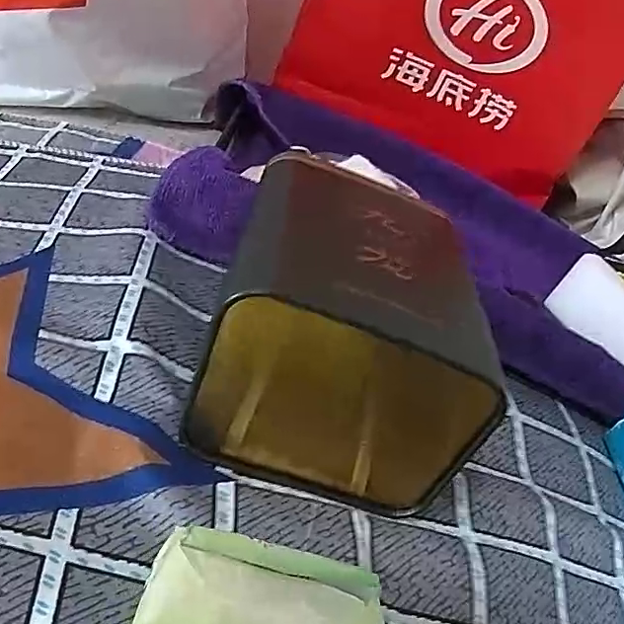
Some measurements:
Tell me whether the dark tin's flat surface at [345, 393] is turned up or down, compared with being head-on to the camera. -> down
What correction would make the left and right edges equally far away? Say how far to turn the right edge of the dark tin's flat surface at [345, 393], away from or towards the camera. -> turn it away from the camera by 2 deg
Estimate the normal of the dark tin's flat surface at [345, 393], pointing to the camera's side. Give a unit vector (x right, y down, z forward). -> x=-0.05, y=0.54, z=-0.84
